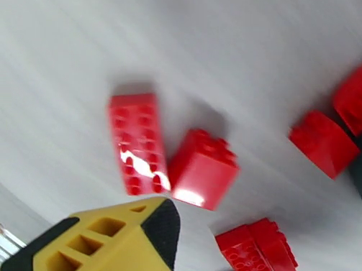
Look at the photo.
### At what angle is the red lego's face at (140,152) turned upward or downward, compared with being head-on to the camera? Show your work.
Normal (right, down, forward): [0.14, 0.41, -0.90]
Result: Downward by 28°

